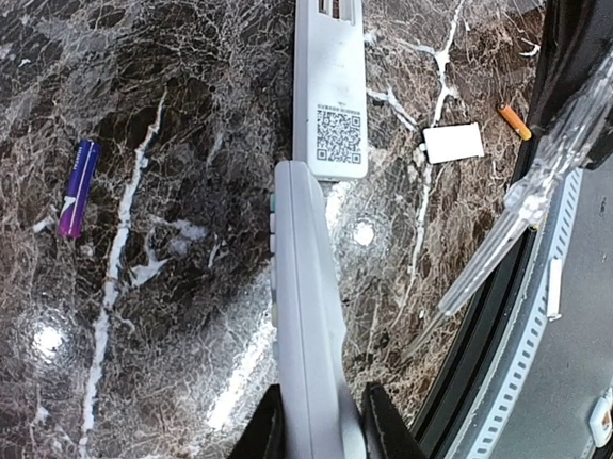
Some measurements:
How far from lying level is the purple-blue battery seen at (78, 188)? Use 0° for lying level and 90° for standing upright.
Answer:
1°.
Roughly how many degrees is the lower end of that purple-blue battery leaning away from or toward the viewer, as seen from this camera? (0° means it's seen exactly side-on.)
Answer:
3° toward.
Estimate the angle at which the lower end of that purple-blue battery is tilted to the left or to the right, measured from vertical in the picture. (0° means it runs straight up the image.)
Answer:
15° left.
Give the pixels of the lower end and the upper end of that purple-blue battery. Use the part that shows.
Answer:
(67, 236) and (92, 141)
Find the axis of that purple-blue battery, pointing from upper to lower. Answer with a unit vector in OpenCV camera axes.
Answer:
[-0.20, 0.97, -0.10]
